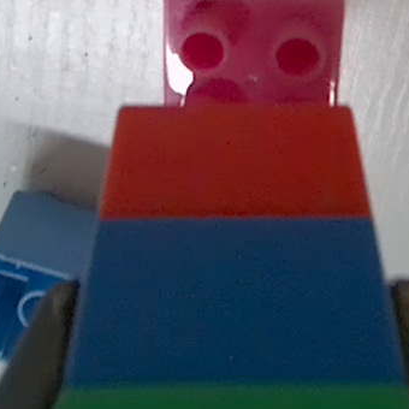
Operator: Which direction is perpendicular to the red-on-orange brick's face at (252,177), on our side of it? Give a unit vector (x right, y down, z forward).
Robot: (-0.03, -0.66, -0.75)
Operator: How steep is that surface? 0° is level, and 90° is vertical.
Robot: 83°.
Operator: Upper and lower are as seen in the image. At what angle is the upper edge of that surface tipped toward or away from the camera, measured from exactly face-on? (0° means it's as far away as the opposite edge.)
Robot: Away from the camera by 43°.
